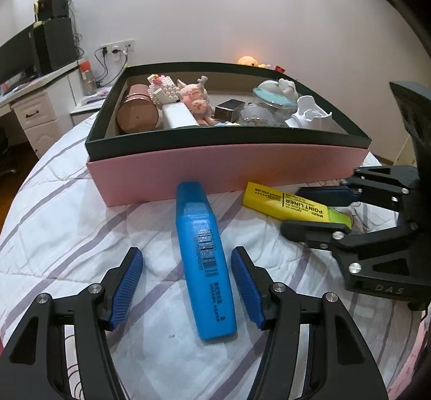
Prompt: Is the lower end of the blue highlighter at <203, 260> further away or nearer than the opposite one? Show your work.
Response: Ends: lower <218, 337>; upper <186, 181>
Axis, upper to lower (right, down, forward): [0.24, 0.84, -0.49]
Result: nearer

